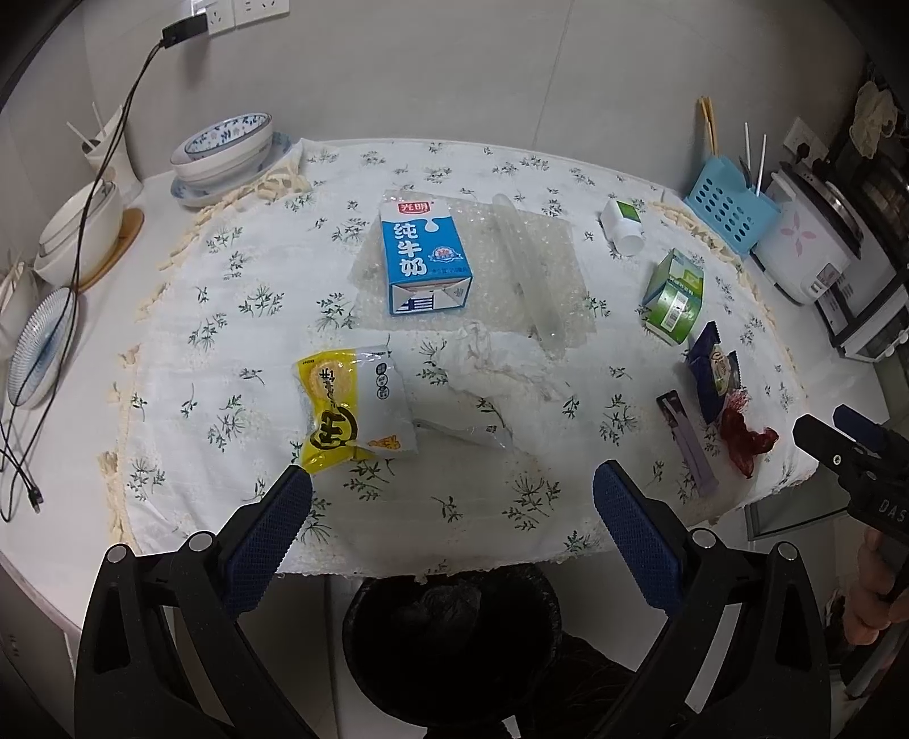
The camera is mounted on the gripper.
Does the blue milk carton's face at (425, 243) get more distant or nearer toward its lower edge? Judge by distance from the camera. Nearer.
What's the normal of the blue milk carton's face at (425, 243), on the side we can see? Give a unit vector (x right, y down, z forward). (0.08, -0.48, -0.87)
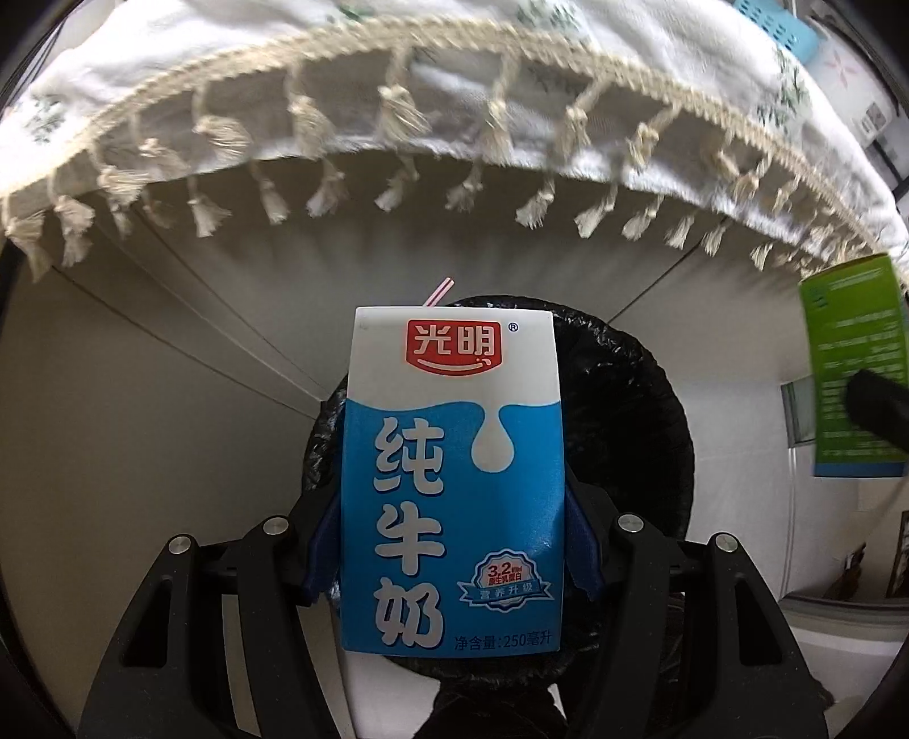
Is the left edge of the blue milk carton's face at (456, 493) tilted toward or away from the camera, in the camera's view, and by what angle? 1° toward.
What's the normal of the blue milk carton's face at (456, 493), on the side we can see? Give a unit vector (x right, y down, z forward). (0.01, -0.34, -0.94)
